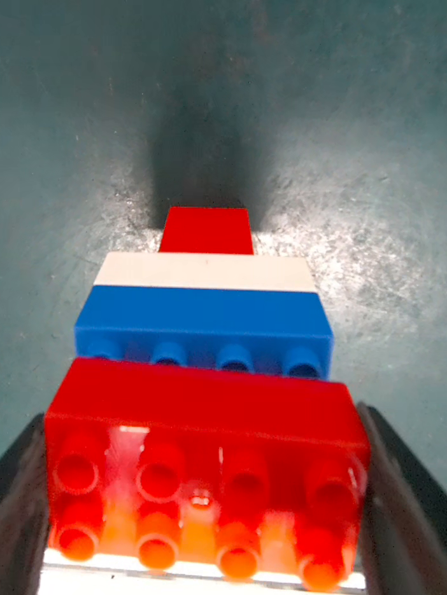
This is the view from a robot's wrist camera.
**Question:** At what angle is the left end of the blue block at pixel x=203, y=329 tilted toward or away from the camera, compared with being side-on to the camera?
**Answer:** 3° away from the camera

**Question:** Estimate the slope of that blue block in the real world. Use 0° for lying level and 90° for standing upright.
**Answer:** 2°

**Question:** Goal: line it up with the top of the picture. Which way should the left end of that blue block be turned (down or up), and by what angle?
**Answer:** Turn it 6° down

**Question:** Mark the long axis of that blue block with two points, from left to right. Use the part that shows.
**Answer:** x=76, y=316 and x=332, y=341

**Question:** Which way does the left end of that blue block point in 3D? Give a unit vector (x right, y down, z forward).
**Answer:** (-1.00, -0.08, 0.00)

